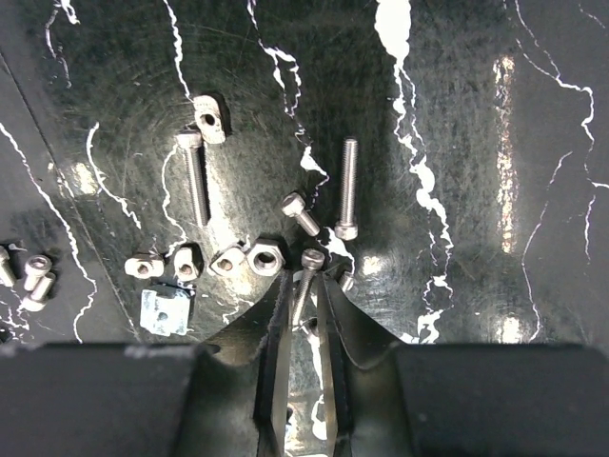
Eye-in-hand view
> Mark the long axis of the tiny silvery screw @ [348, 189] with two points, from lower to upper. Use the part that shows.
[346, 240] and [350, 137]
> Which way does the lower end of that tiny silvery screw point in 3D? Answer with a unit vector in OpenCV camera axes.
[0.00, 0.93, 0.36]
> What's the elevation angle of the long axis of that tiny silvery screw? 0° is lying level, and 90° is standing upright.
4 deg
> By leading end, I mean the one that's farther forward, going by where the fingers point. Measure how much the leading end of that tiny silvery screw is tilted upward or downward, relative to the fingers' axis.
up by 62 deg
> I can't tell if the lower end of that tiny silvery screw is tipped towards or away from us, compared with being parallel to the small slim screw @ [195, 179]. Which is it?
towards
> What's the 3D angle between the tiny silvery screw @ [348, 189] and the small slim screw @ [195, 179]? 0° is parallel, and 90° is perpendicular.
9 deg
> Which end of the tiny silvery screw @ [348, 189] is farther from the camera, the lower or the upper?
lower
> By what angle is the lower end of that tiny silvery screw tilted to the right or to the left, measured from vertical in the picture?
left by 3 deg
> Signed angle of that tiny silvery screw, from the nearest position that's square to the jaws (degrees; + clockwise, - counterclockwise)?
1
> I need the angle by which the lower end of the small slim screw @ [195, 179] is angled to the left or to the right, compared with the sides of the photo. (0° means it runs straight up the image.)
right by 9 deg
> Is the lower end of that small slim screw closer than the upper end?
nope
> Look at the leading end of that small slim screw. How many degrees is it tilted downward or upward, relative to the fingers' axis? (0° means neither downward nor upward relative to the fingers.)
up by 70 deg
